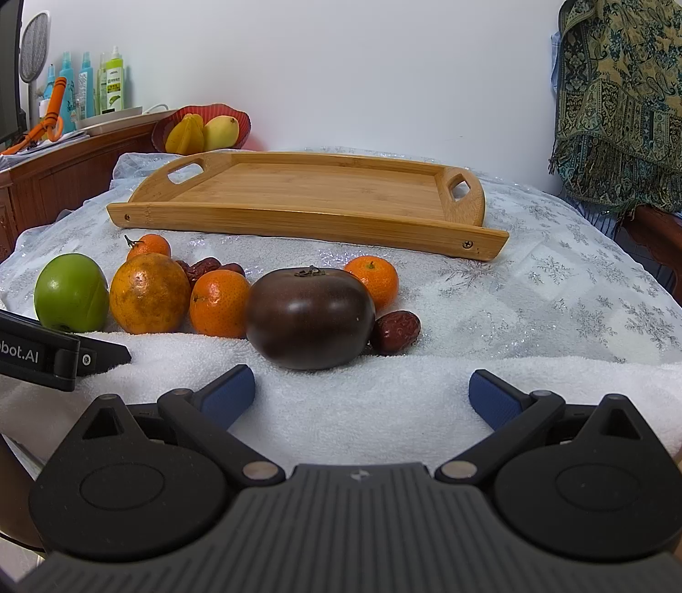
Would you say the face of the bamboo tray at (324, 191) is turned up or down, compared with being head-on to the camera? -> up
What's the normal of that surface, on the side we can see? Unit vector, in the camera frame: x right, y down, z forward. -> x=0.03, y=-0.84, z=-0.55
